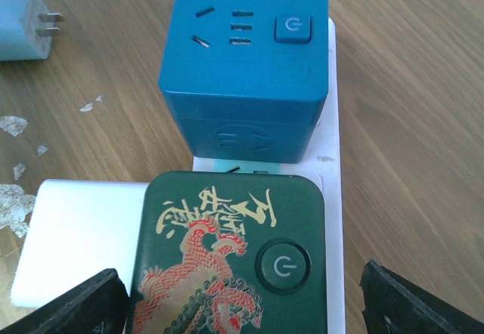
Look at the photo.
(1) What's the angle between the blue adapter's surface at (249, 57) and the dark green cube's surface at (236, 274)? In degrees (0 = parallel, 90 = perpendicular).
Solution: 2°
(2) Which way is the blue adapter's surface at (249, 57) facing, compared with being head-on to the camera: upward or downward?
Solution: up
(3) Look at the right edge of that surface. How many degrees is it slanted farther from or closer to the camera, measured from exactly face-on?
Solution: 0°
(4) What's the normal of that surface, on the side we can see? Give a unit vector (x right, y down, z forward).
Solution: [-0.03, -0.34, -0.94]
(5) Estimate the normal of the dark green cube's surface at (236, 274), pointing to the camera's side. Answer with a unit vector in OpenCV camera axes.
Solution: [-0.03, -0.37, -0.93]
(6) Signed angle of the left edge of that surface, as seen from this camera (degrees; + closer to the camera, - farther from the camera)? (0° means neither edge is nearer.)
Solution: -3
